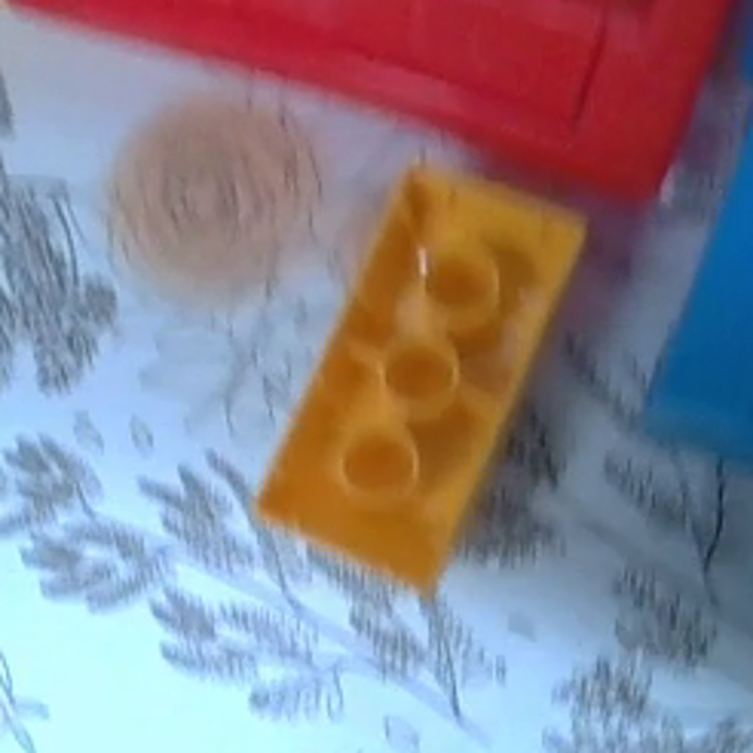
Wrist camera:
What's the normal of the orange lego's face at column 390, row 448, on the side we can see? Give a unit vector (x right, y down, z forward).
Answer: (-0.14, -0.24, -0.96)
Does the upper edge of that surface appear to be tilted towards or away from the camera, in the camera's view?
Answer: Away
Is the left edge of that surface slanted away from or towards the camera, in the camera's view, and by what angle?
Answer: Away by 8°
